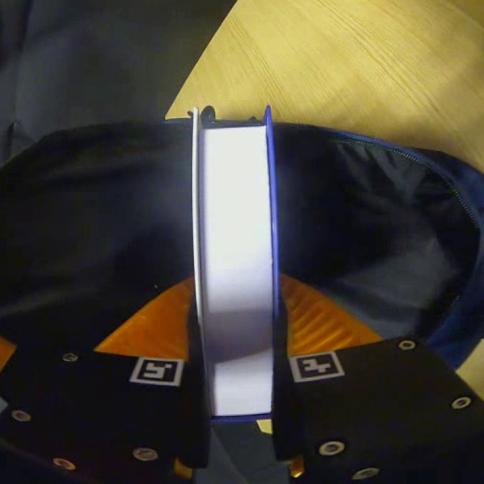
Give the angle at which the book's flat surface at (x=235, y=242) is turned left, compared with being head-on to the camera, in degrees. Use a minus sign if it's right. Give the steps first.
Normal (right, down, forward): x=0.02, y=0.04, z=-1.00
Result: 0

